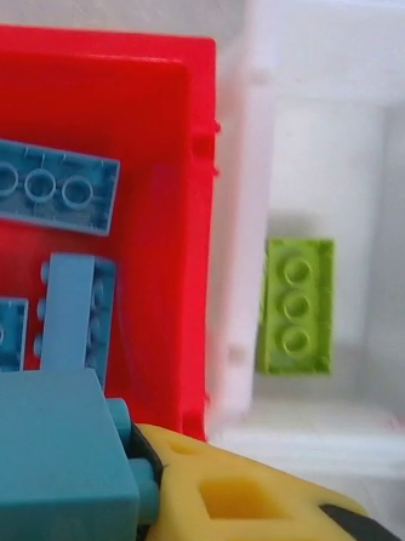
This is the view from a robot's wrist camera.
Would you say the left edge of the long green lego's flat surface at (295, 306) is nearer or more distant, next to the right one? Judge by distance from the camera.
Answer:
Nearer
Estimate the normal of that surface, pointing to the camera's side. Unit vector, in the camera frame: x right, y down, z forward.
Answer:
[0.44, 0.03, -0.90]
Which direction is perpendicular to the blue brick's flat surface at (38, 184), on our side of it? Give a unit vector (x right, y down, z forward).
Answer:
[0.40, 0.14, -0.90]
